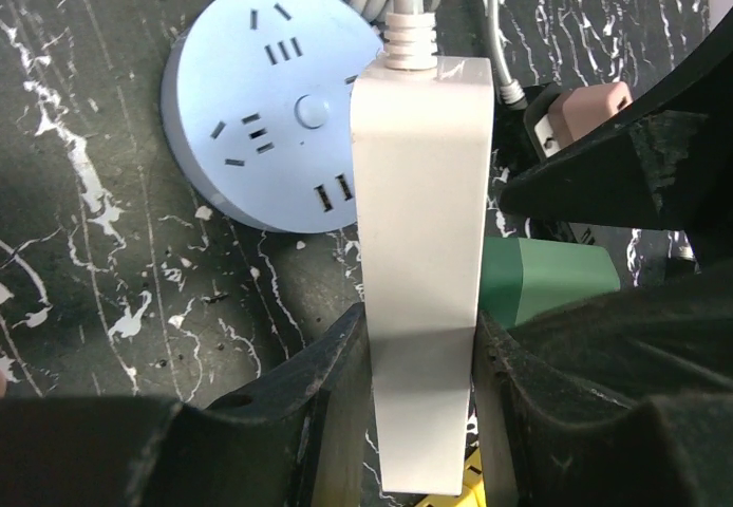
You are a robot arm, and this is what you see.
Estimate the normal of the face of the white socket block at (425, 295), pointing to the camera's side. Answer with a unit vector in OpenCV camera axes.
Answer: [-0.14, 0.57, -0.81]
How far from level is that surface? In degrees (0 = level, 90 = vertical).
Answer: 49 deg
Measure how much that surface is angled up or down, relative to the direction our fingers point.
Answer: 15 deg up
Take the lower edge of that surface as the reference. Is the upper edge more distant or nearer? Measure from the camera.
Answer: Nearer
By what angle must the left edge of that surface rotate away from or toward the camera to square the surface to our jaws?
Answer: Turn it 1 deg toward the camera
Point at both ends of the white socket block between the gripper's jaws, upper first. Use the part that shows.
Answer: (422, 57) and (418, 494)
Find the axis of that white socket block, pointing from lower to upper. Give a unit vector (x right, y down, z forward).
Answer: [-0.06, -0.82, -0.56]
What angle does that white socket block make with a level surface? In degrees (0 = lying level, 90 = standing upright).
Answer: 22 deg
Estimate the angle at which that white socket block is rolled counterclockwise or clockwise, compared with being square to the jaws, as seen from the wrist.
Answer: 1 deg clockwise
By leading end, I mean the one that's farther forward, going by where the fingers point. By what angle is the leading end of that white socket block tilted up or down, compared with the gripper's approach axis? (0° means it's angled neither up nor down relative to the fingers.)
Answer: 75 deg up
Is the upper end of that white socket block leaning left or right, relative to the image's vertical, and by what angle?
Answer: 1 deg right
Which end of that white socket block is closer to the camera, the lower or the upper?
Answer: The upper end
